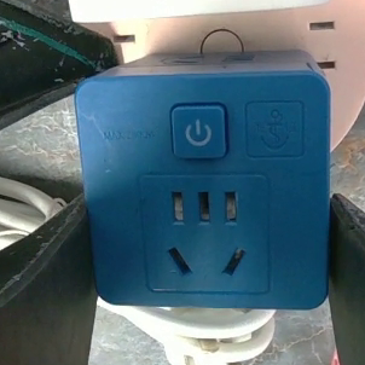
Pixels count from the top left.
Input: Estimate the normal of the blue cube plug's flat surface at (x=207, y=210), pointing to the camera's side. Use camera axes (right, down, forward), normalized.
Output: (-0.14, 0.31, -0.94)
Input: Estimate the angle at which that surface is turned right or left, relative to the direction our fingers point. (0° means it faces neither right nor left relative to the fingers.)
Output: Left by 5°
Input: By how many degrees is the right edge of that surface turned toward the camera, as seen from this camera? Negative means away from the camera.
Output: 6
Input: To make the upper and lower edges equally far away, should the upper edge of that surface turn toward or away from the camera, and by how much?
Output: Turn it away from the camera by 21°
